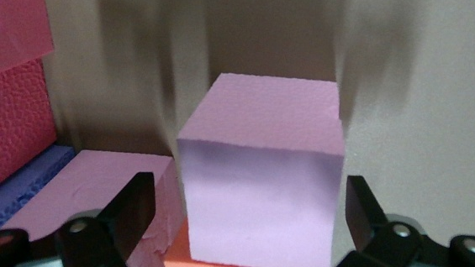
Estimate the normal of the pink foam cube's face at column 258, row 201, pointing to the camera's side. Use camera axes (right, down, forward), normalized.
[-0.22, 0.53, -0.82]

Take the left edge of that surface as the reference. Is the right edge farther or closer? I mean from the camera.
closer

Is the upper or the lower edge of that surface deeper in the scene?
lower

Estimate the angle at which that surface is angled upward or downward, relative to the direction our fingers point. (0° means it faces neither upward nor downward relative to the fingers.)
16° down

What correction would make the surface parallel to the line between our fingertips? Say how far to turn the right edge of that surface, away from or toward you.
turn it 8° away from me

